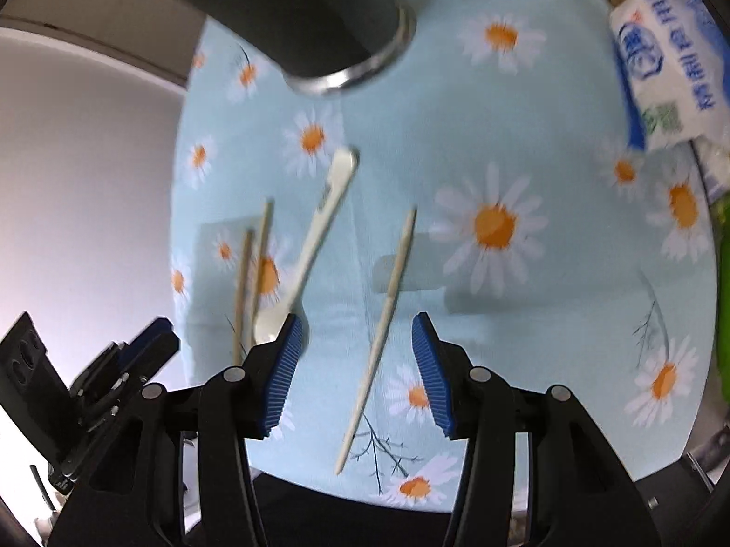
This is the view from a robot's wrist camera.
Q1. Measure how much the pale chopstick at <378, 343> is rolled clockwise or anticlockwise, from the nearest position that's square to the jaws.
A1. 14° clockwise

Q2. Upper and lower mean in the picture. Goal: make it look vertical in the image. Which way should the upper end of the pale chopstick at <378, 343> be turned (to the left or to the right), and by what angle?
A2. Turn it 16° left

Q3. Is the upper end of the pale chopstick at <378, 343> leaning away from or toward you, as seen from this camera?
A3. Toward

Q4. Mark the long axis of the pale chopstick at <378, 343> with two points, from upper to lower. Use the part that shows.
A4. <413, 206> and <336, 474>

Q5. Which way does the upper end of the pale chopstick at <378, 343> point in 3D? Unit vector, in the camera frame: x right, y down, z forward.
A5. [0.24, -0.96, -0.12]

